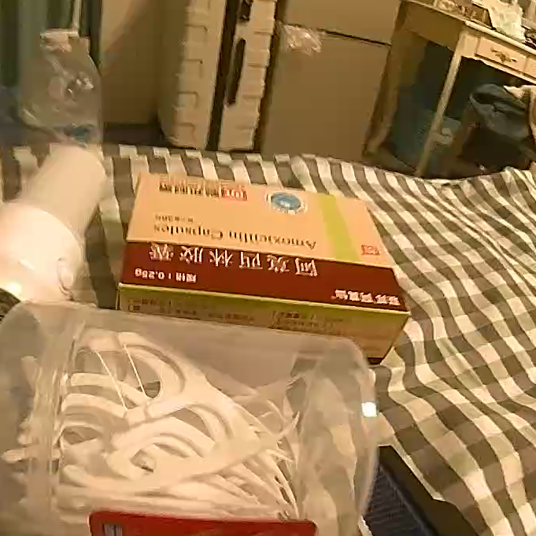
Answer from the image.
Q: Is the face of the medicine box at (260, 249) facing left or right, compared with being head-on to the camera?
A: right
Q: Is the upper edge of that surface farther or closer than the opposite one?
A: farther
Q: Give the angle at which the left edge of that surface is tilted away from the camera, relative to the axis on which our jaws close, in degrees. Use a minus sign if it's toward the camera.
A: -4
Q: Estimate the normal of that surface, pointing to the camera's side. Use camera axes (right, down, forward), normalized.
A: x=0.22, y=-0.74, z=-0.64
